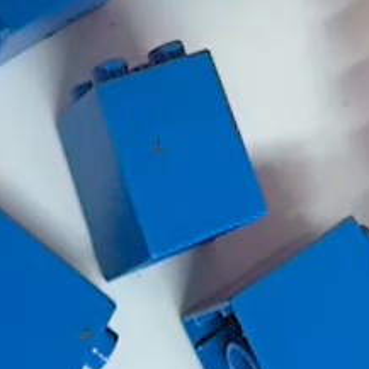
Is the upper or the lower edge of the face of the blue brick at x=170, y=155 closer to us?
the lower edge
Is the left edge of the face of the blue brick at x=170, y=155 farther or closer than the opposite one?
closer
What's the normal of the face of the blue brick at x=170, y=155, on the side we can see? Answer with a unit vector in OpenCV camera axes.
x=0.35, y=-0.21, z=-0.91
